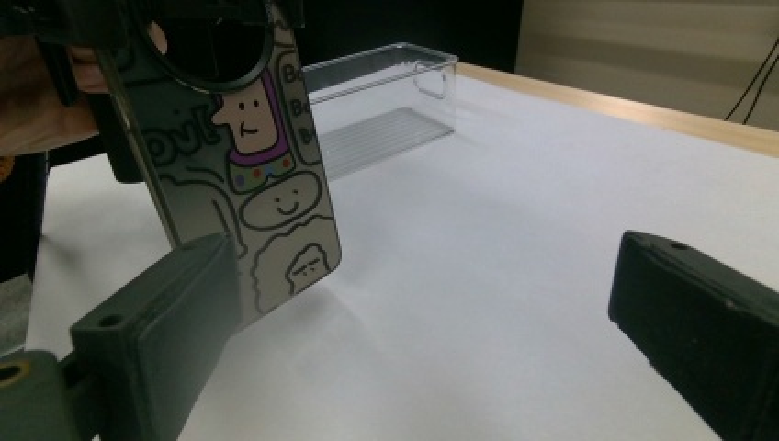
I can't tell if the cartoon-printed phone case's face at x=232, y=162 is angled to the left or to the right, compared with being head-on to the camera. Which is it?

right

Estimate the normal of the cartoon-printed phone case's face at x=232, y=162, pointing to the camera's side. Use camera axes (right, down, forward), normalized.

(0.69, 0.18, -0.70)

